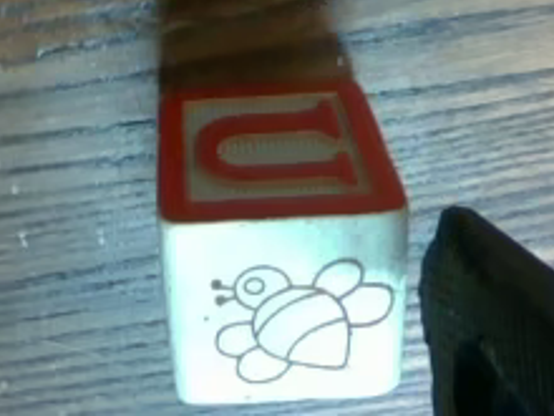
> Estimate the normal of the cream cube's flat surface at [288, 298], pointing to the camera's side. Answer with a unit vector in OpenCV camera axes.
x=0.12, y=0.58, z=-0.81
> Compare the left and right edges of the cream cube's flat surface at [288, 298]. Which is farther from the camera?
The right edge.
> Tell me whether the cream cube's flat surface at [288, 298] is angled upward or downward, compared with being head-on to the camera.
Downward.
